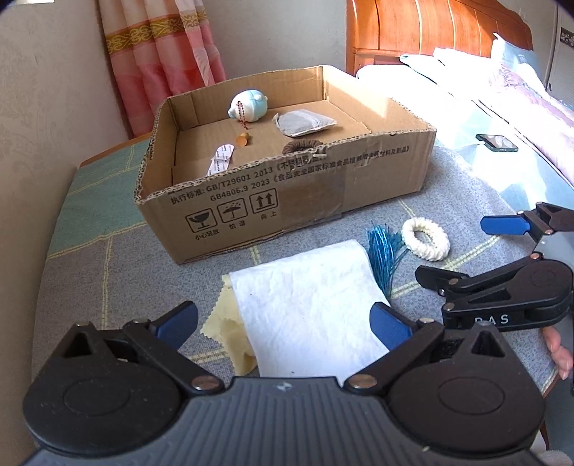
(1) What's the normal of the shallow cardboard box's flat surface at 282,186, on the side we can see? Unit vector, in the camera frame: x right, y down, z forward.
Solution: (0.32, 0.71, -0.63)
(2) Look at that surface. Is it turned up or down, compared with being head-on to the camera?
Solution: Down
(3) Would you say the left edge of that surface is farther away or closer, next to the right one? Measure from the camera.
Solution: Closer
